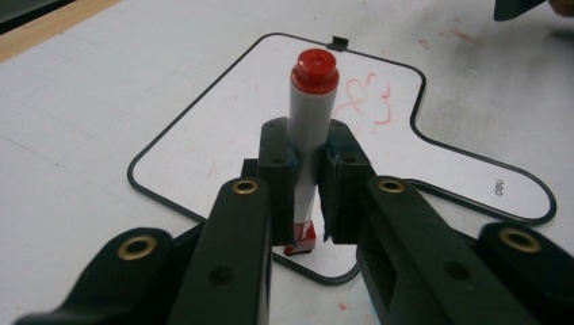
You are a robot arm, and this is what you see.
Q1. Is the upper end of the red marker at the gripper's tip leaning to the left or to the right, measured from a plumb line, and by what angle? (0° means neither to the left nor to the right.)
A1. 1 deg to the left.

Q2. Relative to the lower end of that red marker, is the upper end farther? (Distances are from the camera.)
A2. No.

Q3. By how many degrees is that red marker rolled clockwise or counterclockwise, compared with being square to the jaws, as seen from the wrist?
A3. 0 deg.

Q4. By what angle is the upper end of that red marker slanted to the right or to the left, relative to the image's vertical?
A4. 3 deg to the right.

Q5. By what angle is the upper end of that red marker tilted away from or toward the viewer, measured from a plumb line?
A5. 8 deg away from the viewer.

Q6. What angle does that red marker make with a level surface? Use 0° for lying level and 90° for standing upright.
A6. 82 deg.

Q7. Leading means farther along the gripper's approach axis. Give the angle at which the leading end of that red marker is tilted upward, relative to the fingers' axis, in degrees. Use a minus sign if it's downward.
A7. -63

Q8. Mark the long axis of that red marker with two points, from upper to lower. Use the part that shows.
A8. (314,48) and (302,255)

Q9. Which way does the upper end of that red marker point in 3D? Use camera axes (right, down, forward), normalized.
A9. x=-0.01, y=-0.71, z=-0.70

